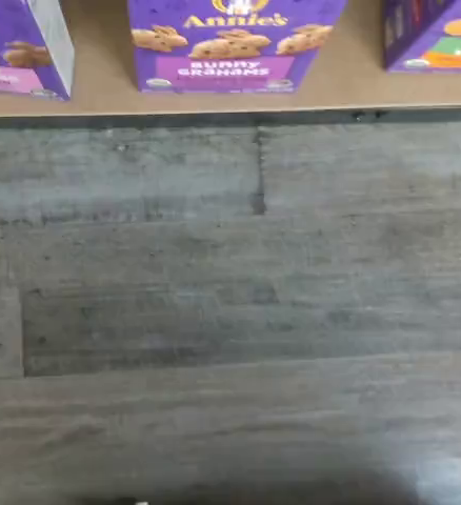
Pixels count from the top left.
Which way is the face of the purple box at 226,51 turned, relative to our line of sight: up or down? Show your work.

Normal (right, down, forward): (0.02, 1.00, -0.09)
Result: Down

